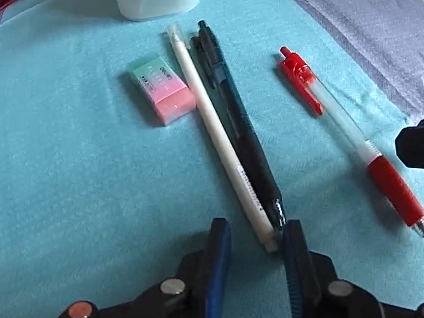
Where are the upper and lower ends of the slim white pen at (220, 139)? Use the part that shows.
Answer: (170, 25) and (273, 251)
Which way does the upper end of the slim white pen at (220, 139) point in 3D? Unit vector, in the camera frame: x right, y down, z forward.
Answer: (-0.35, -0.81, 0.47)
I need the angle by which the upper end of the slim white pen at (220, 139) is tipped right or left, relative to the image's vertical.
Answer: 25 deg left.
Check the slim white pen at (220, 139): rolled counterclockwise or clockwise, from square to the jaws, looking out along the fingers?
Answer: Counterclockwise.
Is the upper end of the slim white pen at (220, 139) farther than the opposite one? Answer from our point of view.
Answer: Yep.
